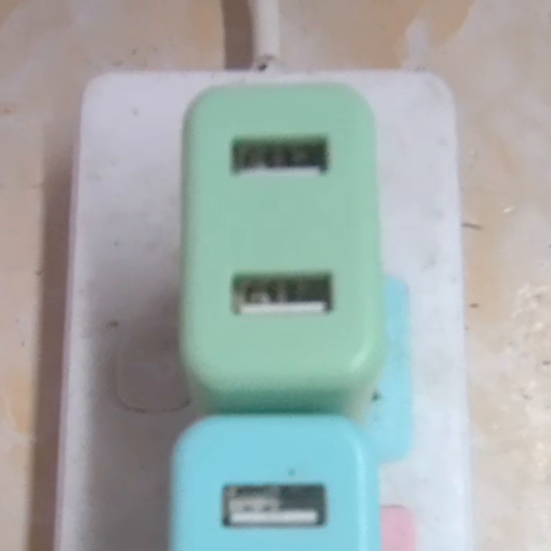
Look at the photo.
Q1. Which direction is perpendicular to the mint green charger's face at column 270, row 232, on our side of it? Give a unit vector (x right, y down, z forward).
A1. (-0.02, -0.46, -0.89)

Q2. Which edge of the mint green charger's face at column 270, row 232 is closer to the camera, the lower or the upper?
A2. Lower.

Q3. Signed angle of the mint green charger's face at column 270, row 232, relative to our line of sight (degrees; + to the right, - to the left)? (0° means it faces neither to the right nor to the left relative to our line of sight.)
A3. -1

